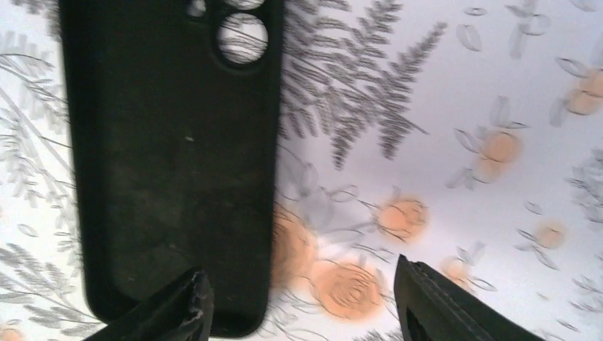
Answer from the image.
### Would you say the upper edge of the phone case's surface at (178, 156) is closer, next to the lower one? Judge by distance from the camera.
yes

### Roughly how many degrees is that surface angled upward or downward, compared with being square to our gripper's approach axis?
up by 12 degrees

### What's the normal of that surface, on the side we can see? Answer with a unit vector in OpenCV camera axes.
x=-0.07, y=0.22, z=-0.97

